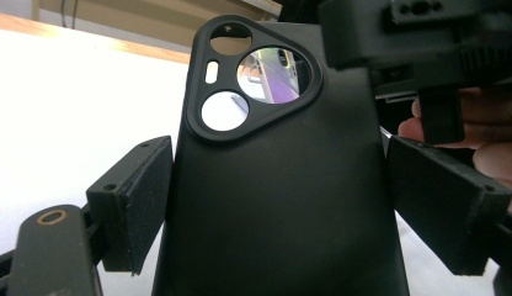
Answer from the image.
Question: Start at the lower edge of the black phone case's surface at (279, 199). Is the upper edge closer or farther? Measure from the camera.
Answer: farther

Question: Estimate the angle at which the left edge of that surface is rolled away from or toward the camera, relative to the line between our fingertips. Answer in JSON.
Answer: {"direction": "none", "degrees": 0}

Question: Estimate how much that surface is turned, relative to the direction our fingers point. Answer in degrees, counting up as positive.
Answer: 38

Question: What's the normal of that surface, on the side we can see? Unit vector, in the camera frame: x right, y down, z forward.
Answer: (0.01, -0.35, -0.94)

